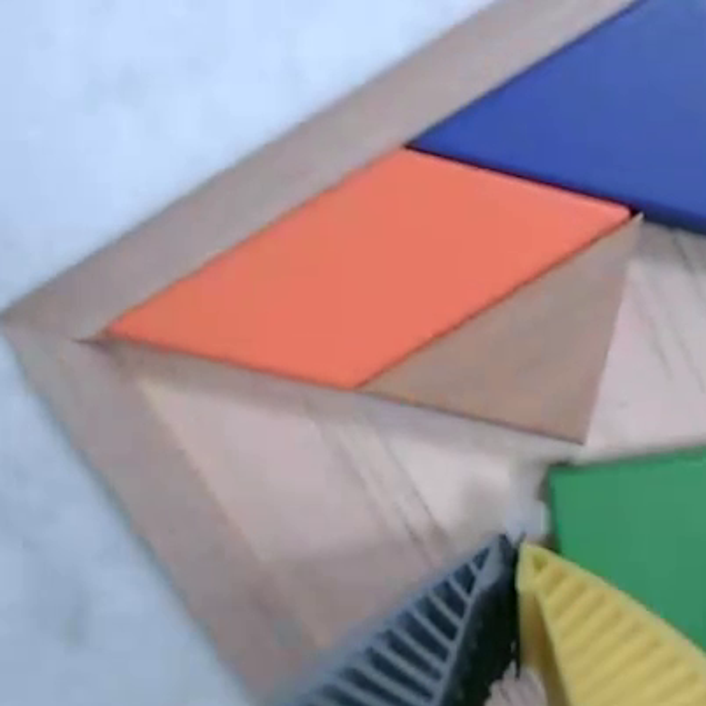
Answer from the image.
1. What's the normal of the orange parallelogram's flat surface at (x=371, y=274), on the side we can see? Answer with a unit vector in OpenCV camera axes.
(-0.24, 0.00, -0.97)
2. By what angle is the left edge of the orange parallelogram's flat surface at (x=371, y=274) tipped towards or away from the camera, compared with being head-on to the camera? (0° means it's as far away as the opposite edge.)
Away by 13 deg.
